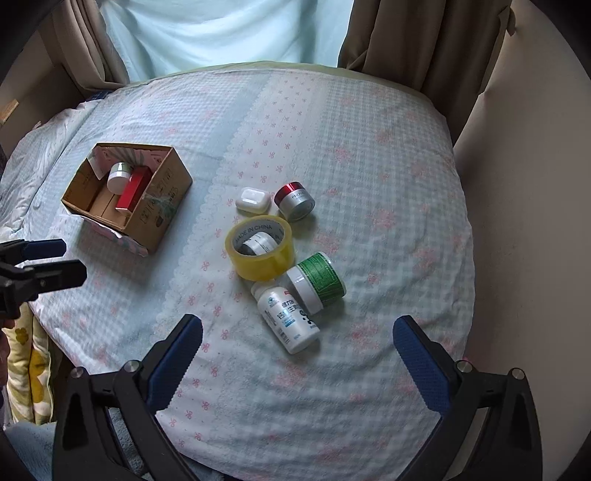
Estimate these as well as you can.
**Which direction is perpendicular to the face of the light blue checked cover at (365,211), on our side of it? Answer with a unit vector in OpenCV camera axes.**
[-0.03, -0.40, -0.92]

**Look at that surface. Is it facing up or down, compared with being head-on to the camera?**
up

